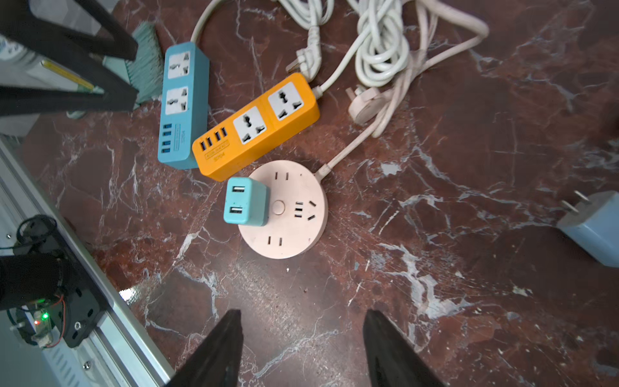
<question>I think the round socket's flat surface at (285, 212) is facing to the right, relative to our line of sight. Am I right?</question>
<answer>no</answer>
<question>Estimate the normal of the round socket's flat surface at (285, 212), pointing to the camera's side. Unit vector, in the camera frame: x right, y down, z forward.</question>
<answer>x=-0.19, y=-0.17, z=-0.97</answer>
